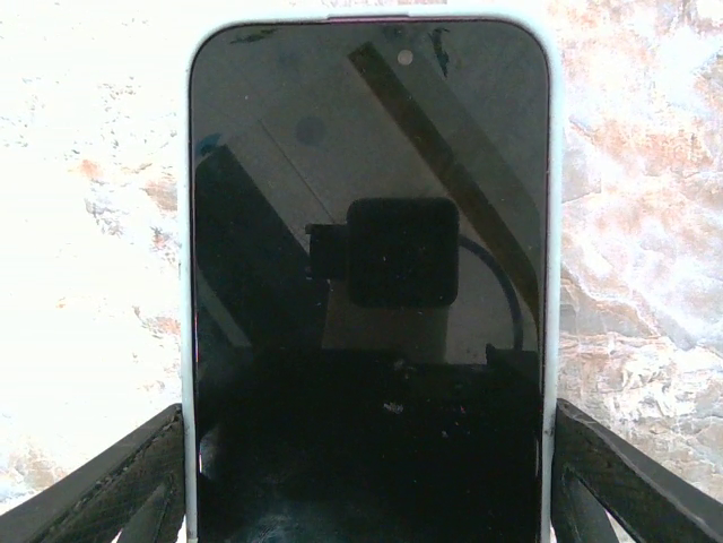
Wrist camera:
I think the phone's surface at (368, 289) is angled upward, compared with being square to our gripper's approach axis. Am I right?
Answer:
Yep.
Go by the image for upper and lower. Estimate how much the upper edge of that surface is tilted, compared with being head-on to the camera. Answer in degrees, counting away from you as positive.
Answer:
-4
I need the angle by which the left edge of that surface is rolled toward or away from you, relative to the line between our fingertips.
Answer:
2° away from me.
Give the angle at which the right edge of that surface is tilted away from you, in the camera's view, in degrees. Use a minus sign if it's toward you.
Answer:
-1
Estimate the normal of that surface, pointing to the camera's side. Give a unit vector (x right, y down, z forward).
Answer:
[-0.03, 0.02, -1.00]
